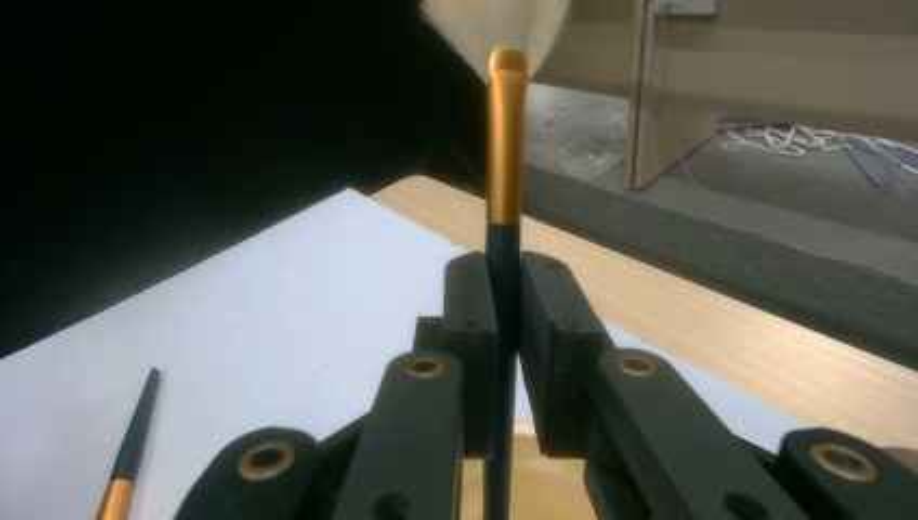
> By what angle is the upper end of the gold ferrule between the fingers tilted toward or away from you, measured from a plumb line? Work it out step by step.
Ends: upper x=509, y=48; lower x=503, y=224
Axis, lower to upper (right, down, forward): (0.01, -0.97, -0.24)
Up: (-0.15, -0.79, -0.59)
Result: 23° away
